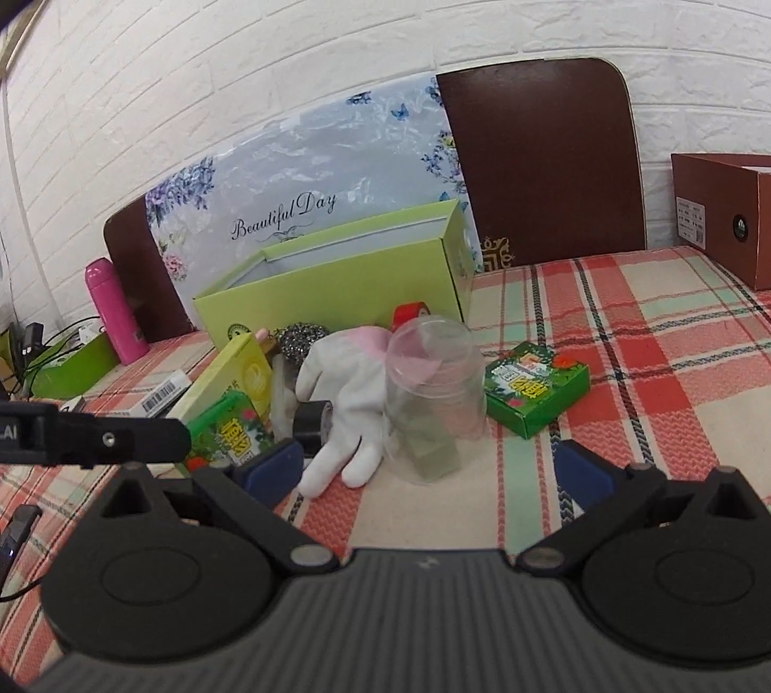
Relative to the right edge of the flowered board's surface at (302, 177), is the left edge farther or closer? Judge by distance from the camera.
farther
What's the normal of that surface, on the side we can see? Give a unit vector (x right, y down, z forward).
[-0.23, 0.48, -0.84]
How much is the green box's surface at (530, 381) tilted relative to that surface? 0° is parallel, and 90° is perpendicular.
88°
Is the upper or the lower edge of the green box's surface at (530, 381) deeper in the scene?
upper
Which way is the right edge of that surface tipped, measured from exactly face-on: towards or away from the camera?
towards
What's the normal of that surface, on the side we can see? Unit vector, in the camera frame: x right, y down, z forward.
[-0.31, -0.84, -0.44]
